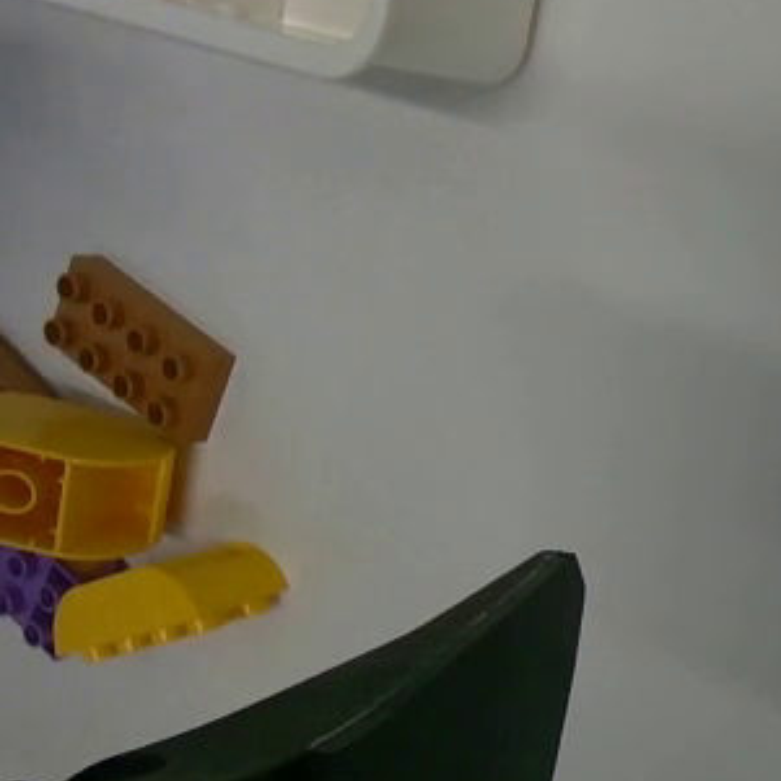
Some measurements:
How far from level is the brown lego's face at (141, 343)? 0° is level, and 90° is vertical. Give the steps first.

Normal (right, down, forward): (-0.63, -0.02, -0.78)
Up: (-0.68, 0.10, -0.72)
Result: 8°.

